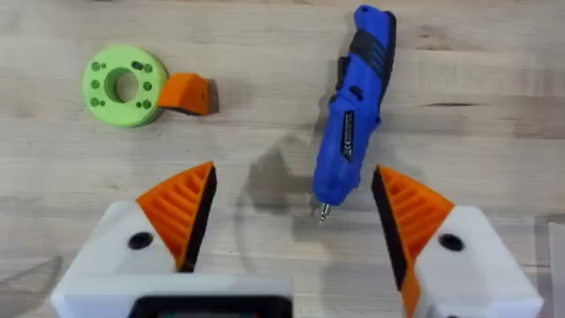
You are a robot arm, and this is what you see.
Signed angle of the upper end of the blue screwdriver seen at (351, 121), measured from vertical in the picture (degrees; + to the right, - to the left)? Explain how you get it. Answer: Ends: upper (384, 8); lower (322, 223)
Result: 16
